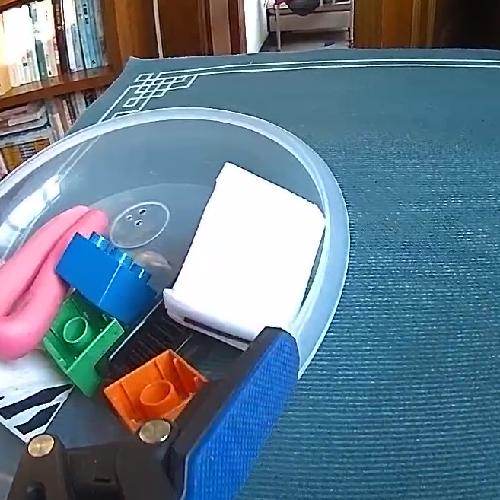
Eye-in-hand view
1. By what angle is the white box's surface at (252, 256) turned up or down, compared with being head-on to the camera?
28° up
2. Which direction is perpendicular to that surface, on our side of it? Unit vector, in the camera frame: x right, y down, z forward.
x=0.11, y=-0.47, z=-0.87
